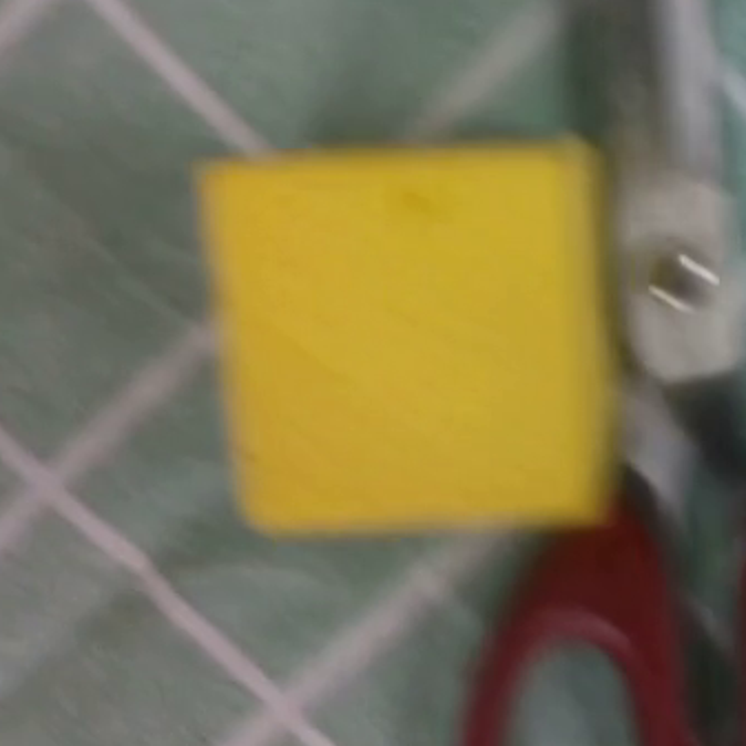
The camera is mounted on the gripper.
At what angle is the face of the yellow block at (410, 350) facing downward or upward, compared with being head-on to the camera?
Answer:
9 degrees down.
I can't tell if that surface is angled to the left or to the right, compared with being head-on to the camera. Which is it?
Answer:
Left.
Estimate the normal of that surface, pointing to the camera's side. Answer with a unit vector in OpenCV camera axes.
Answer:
(-0.25, 0.17, -0.95)
